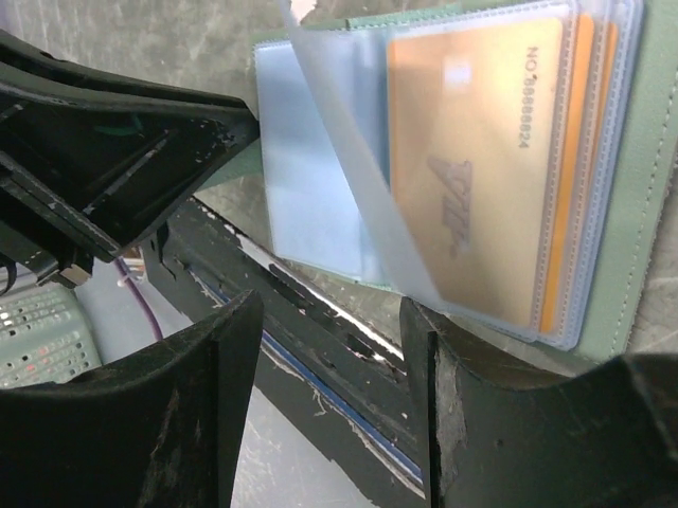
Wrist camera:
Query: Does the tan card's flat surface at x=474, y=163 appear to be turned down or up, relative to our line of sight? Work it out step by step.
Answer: Normal (right, down, forward): (-0.71, 0.32, -0.63)
Result: down
